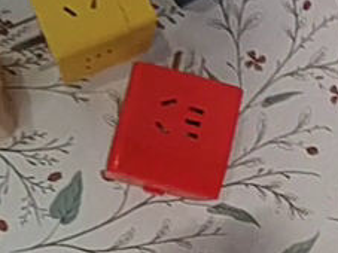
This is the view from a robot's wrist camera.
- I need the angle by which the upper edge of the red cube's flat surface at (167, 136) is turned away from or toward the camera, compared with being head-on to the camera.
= 8° away from the camera
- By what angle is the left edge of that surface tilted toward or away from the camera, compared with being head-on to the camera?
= 8° toward the camera
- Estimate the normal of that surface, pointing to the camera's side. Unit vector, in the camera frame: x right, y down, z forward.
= x=0.14, y=-0.16, z=-0.98
